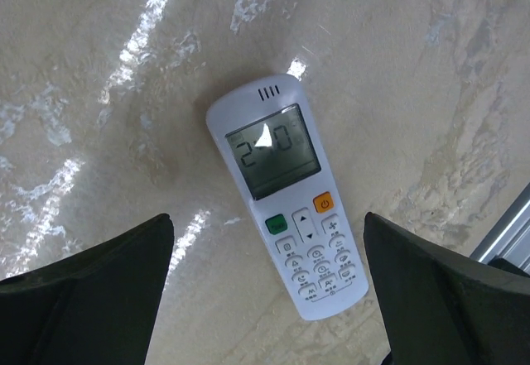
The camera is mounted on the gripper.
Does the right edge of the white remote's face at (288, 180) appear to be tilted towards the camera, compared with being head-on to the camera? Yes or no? no
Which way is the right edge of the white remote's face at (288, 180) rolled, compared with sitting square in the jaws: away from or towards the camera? away from the camera
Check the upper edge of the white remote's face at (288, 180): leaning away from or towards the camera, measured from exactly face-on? towards the camera
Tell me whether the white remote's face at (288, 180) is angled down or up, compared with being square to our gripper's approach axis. up
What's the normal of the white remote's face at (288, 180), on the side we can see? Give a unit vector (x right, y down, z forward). [0.20, 0.34, -0.92]
